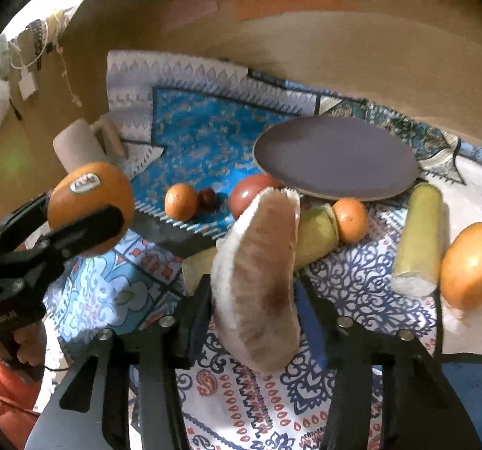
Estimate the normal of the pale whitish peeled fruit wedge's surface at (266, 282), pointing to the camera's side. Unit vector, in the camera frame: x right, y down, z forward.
x=0.51, y=-0.23, z=-0.83
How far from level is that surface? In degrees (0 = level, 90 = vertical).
50 deg
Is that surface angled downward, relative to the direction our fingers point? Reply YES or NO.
NO
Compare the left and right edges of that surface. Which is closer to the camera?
Left
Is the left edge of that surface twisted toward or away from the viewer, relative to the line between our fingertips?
Toward
